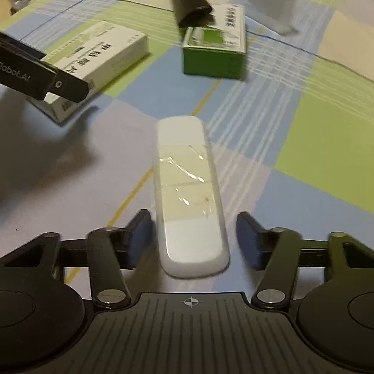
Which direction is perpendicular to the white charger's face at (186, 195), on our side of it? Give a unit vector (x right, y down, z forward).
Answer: (0.01, -0.49, -0.87)
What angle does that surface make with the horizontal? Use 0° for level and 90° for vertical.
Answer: 3 degrees
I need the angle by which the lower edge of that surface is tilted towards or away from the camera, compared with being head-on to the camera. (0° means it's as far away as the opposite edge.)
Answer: 28 degrees towards
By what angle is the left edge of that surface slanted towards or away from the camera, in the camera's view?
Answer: 1 degree towards
